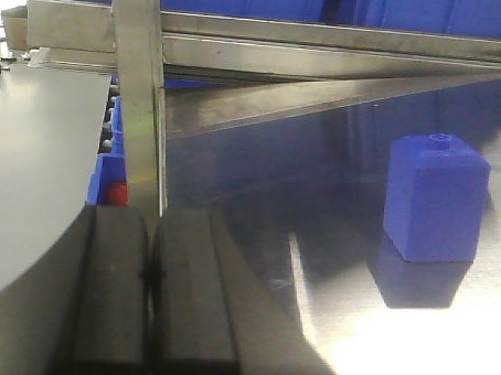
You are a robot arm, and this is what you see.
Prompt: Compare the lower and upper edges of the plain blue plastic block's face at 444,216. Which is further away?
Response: Lower.

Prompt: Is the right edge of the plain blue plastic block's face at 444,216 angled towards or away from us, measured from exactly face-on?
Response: Away.

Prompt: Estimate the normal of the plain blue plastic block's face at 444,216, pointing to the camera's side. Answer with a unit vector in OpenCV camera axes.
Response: x=0.11, y=0.44, z=-0.89

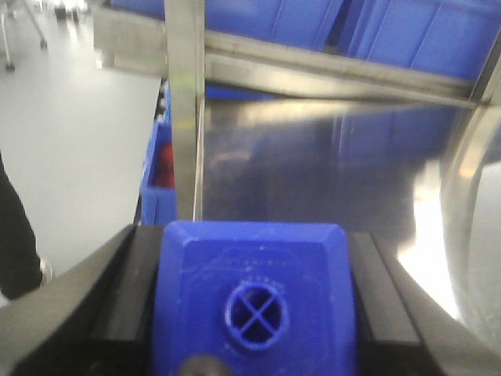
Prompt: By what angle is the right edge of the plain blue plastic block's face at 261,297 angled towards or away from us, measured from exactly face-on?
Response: 6 degrees away.

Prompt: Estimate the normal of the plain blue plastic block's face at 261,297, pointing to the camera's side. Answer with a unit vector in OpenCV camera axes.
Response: x=0.08, y=-0.32, z=-0.94

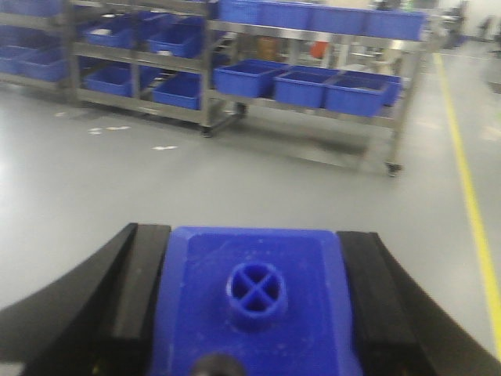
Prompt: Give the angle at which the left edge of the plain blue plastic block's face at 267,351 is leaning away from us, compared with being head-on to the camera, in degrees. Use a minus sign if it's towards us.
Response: -6

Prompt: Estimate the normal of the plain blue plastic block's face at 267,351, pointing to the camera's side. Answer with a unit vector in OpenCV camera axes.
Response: x=0.06, y=-0.72, z=-0.69

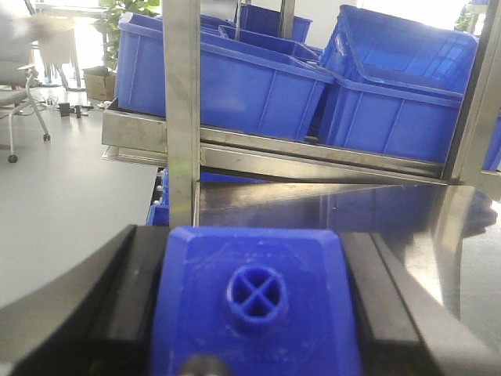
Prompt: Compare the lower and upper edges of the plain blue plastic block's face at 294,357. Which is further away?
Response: Upper.

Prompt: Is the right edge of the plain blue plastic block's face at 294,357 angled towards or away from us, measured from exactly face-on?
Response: Away.

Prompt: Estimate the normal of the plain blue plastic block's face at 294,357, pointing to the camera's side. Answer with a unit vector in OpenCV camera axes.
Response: x=0.08, y=-0.56, z=-0.83

